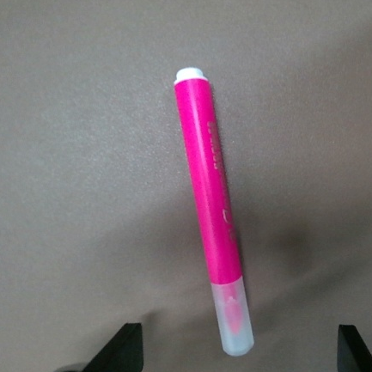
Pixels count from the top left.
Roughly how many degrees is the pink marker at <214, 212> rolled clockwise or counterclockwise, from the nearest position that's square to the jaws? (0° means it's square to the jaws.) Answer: Counterclockwise by 8 degrees.
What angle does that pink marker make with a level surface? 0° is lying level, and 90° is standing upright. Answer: 2 degrees.
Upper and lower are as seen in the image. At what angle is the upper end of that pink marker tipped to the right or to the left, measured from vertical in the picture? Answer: To the left by 10 degrees.
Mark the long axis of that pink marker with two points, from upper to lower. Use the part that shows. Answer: <188, 68> and <240, 355>
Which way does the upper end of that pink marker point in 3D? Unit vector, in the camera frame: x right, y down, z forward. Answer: (-0.18, -0.98, -0.06)
